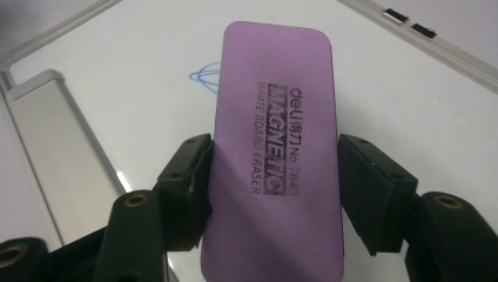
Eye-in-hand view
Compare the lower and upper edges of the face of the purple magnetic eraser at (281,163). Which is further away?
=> the upper edge
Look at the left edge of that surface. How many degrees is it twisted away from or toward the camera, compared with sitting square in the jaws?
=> toward the camera by 1 deg
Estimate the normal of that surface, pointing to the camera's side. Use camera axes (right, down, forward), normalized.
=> [0.03, -0.29, -0.96]
